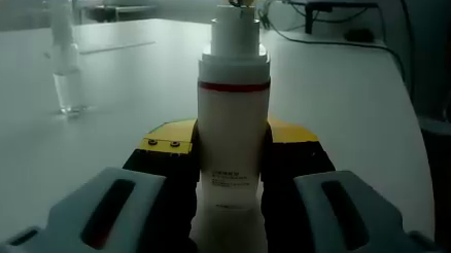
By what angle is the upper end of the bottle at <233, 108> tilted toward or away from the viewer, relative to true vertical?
away by 5 deg
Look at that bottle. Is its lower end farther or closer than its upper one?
farther
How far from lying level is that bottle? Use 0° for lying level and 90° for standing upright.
85 deg
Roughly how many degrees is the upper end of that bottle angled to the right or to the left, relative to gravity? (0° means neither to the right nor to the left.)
right by 2 deg
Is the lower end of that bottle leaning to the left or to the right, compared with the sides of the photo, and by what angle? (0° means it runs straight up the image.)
left by 3 deg
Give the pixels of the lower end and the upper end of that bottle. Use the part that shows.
<226, 208> and <237, 6>
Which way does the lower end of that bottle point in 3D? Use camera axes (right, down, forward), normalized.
[-0.03, 0.89, 0.46]
